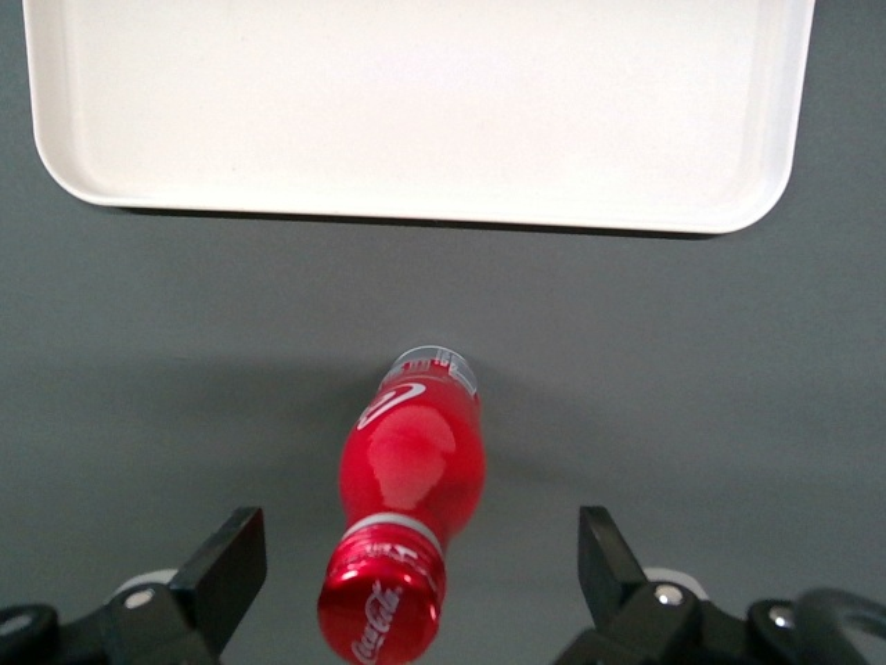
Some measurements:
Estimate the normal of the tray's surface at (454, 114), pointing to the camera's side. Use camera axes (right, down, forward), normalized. x=-0.02, y=0.17, z=-0.99
